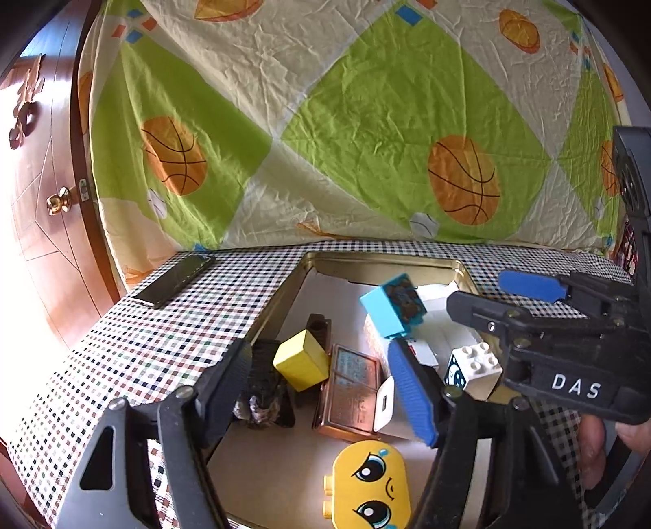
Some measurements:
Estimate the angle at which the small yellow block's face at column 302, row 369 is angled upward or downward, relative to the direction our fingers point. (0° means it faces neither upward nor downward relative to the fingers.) downward by 1°
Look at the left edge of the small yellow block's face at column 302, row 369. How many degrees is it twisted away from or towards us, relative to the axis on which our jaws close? 0°
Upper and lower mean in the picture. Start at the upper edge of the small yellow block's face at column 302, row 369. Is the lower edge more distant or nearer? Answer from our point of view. more distant
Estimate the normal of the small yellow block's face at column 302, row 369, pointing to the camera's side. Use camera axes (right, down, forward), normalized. [0.03, 0.23, -0.97]
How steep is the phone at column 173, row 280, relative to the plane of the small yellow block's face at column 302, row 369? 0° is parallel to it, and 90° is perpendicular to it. 67°
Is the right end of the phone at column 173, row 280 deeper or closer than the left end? deeper
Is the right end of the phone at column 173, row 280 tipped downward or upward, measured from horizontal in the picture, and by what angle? upward by 38°
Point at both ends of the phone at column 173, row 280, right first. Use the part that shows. column 210, row 252 and column 138, row 308
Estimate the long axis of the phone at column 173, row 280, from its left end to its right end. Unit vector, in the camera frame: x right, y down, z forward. [0.28, -0.46, 0.84]
